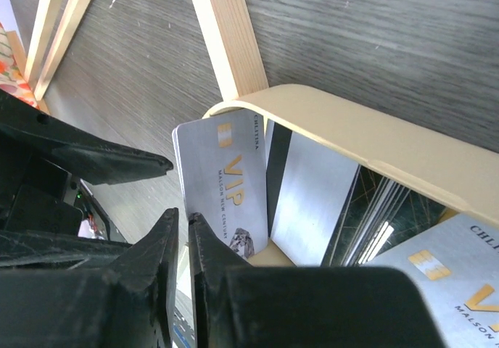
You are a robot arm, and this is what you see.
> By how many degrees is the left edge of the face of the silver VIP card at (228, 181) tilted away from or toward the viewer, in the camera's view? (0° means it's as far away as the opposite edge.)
42 deg toward.
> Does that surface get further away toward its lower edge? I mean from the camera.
Yes.
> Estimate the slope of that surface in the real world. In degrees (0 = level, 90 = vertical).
87 deg.
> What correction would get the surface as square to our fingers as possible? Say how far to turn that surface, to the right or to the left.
Turn it 36 deg left.
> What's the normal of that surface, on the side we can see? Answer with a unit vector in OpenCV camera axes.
x=0.68, y=0.29, z=-0.67
